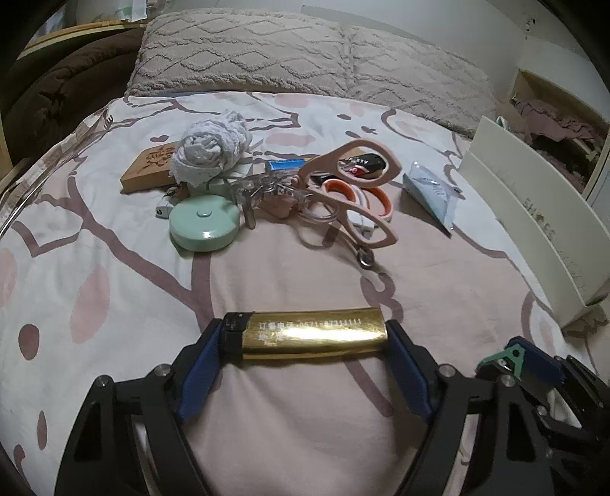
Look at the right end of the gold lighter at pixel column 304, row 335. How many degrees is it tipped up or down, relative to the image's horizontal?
3° up
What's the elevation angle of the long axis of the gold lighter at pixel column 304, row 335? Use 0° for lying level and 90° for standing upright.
6°
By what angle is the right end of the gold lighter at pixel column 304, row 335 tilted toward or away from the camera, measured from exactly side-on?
4° away
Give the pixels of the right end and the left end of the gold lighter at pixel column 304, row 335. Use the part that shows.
column 386, row 327 and column 221, row 337
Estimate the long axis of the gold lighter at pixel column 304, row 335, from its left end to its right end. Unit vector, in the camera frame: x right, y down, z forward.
[1.00, -0.03, 0.09]
